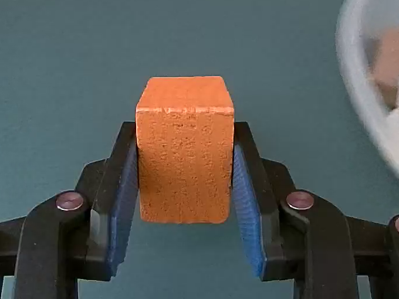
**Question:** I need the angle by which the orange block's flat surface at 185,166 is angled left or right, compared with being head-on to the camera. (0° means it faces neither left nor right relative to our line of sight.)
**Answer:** Left by 4 deg

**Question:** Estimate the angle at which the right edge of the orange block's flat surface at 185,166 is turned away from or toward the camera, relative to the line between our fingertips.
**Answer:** Toward the camera by 4 deg

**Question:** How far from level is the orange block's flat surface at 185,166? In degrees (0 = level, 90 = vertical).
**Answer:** 53 deg

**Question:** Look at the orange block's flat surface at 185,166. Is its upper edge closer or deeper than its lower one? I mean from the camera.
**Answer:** Closer

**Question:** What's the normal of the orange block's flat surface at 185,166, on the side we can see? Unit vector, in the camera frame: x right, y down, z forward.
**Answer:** x=-0.02, y=0.43, z=-0.90

